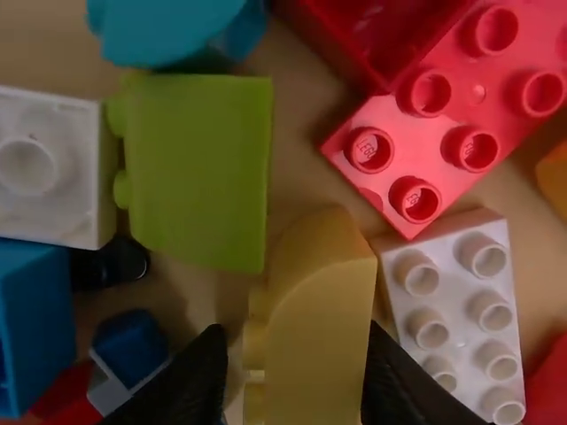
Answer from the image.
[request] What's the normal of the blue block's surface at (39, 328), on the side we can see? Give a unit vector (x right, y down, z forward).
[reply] [0.99, 0.10, -0.03]
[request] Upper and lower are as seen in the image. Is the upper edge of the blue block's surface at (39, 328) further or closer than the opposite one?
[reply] Closer
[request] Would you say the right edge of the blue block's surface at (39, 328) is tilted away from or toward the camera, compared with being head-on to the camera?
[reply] Away
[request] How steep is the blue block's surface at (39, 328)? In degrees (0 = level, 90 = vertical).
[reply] 84 degrees
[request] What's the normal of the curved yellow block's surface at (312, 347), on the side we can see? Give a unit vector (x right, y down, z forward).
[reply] [-0.04, 0.30, -0.95]
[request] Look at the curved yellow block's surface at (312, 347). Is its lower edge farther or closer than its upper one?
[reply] Farther
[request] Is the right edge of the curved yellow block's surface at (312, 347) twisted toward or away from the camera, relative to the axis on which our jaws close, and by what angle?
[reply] 1 degree toward
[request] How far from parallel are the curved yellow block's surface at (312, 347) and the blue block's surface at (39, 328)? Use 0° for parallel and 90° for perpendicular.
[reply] 89 degrees
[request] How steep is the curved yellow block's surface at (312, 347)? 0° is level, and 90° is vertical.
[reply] 4 degrees
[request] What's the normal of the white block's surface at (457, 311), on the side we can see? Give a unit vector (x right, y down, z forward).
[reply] [0.00, 0.28, -0.96]
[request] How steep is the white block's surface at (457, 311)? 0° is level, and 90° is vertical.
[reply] 2 degrees
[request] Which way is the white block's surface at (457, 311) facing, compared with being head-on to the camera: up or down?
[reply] Down
